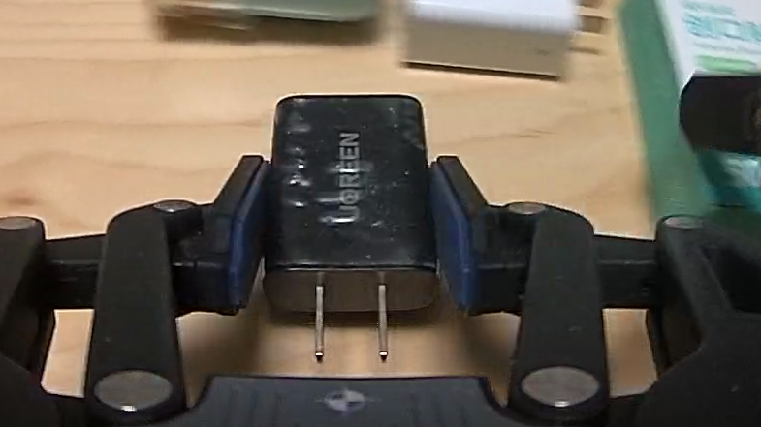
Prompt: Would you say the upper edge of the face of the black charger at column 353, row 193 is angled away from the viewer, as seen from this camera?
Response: Yes

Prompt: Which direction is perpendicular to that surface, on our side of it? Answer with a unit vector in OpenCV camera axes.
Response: (0.02, -0.47, -0.88)

